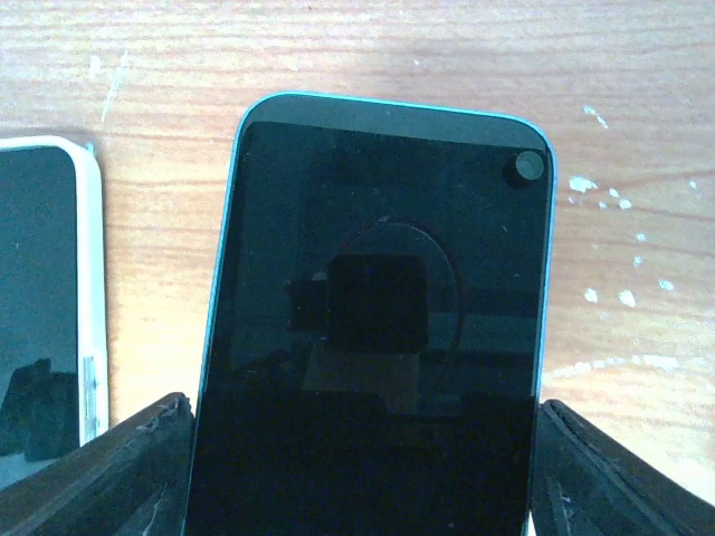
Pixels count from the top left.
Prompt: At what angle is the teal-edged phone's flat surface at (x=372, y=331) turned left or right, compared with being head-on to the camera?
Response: 2° right.

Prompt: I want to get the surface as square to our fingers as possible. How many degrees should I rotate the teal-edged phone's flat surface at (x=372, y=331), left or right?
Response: Turn it 1° left.

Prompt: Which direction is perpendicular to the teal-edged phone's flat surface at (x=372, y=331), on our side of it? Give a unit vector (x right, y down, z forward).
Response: [0.00, -0.05, -1.00]

